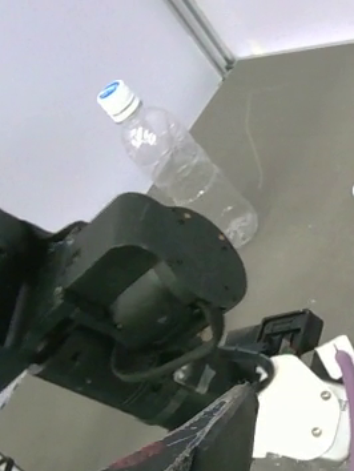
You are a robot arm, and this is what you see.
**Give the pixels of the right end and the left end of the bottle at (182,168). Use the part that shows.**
(252,237) and (102,90)

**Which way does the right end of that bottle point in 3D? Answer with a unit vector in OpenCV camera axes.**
x=0.68, y=0.59, z=0.43

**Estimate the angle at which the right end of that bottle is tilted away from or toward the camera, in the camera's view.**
Away from the camera by 22°.

